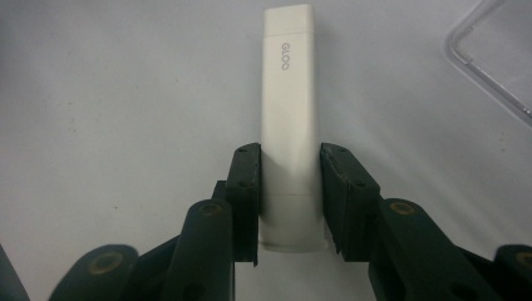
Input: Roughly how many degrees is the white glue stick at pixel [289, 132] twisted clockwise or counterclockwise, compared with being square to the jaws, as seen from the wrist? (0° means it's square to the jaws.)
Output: 2° counterclockwise
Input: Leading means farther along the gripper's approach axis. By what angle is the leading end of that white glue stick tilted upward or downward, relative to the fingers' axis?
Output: 68° upward
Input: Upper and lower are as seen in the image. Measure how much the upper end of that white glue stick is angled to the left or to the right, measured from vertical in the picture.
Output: 2° to the left
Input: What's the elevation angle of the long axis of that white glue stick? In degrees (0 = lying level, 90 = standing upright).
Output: 1°
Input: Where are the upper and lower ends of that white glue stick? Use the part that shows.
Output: [285, 6] and [293, 252]
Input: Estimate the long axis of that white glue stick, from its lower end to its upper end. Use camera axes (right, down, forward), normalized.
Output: (-0.03, -1.00, 0.06)
